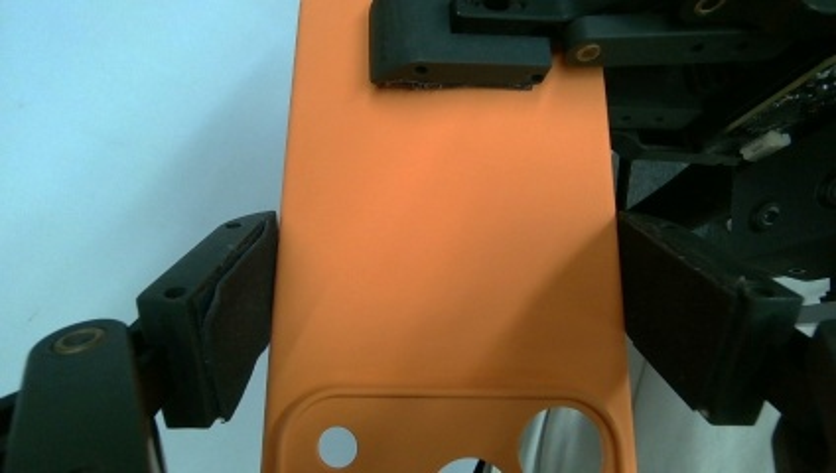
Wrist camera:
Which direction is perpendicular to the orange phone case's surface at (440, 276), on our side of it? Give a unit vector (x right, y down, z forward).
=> (0.01, -0.11, -0.99)
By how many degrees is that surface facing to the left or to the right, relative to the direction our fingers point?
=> 1 degree right
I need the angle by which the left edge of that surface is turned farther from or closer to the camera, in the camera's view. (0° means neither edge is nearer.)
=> 4 degrees closer
